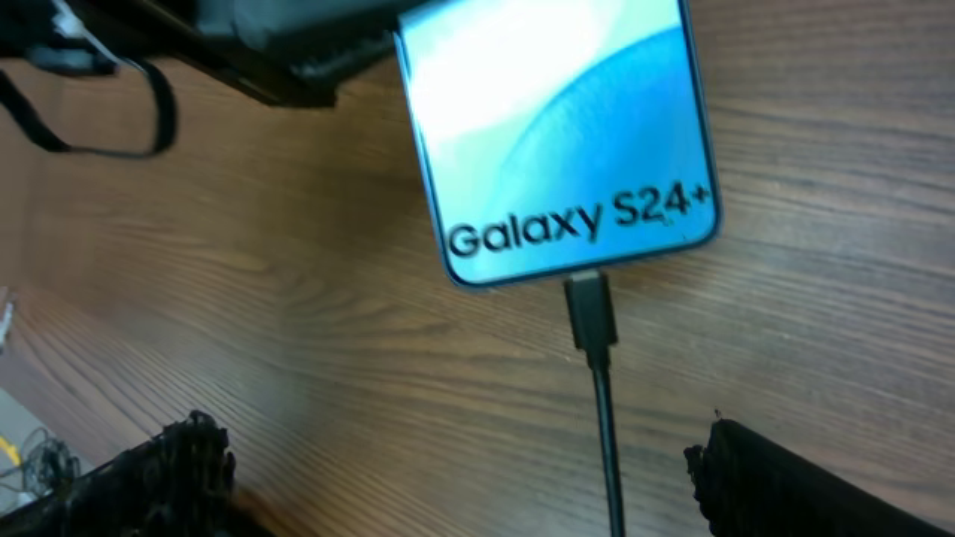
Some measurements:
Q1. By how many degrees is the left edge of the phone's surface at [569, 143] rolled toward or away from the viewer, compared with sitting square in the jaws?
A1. away from the viewer by 6°

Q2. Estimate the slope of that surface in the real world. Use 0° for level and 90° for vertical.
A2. 24°

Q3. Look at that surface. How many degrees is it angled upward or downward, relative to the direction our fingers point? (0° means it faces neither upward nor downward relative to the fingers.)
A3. upward by 19°

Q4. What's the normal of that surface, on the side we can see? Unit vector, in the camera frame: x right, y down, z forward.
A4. [-0.11, 0.10, -0.99]

